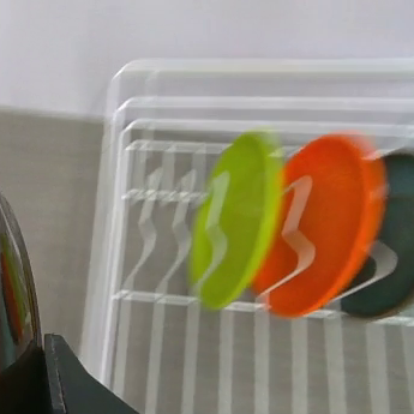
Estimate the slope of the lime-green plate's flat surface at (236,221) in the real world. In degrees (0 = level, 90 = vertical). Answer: 75°
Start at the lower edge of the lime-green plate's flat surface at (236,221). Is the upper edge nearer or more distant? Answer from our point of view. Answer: more distant
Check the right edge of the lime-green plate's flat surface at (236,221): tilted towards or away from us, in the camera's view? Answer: towards us
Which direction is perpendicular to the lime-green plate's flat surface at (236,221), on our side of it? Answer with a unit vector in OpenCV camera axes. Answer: (-0.91, -0.22, -0.36)
